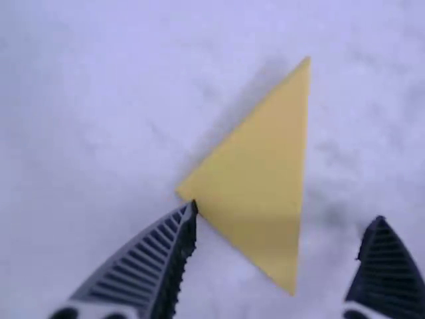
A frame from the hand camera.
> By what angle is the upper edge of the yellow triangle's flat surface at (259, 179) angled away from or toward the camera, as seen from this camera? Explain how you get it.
Normal (right, down, forward): (-0.15, 0.32, -0.94)
Result: 23 degrees toward the camera.
